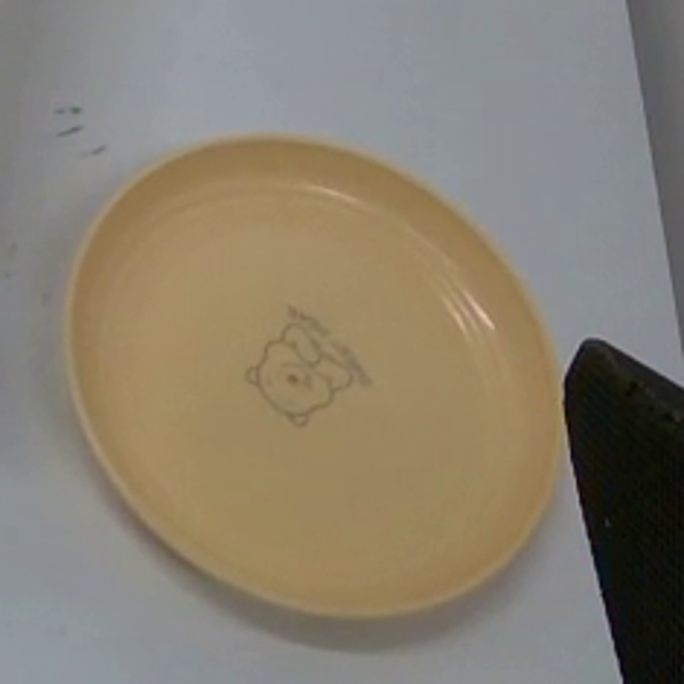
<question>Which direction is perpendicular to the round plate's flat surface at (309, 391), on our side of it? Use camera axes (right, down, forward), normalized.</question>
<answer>[0.37, -0.44, -0.82]</answer>
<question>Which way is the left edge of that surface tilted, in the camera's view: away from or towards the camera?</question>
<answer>towards</answer>
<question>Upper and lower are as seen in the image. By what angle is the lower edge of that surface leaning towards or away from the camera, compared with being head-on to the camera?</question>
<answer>towards by 26 degrees</answer>
